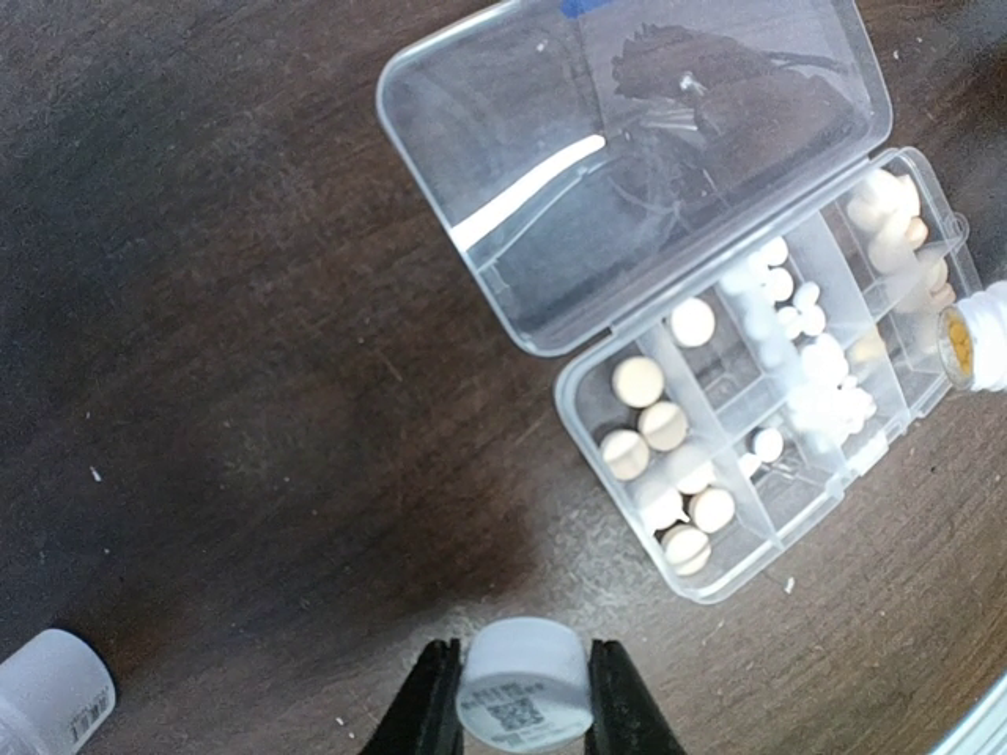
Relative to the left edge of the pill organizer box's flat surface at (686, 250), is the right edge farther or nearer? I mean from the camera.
Farther.

